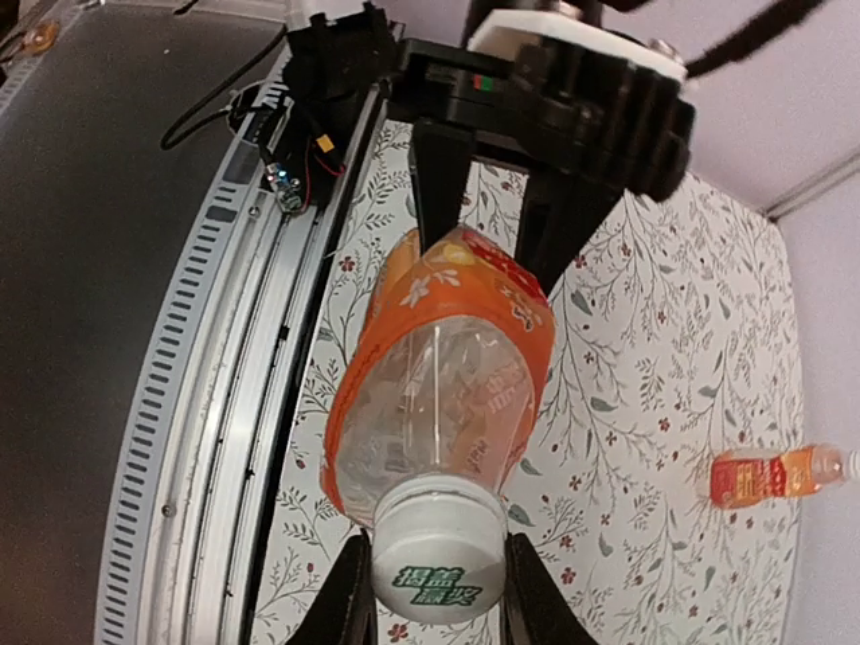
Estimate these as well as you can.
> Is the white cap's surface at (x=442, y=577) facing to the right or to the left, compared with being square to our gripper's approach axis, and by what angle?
1° left
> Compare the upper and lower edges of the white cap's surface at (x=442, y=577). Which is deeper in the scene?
lower
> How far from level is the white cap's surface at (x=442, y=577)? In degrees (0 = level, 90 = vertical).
33°
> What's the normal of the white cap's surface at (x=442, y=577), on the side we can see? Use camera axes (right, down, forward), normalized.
(-0.02, 0.21, -0.98)
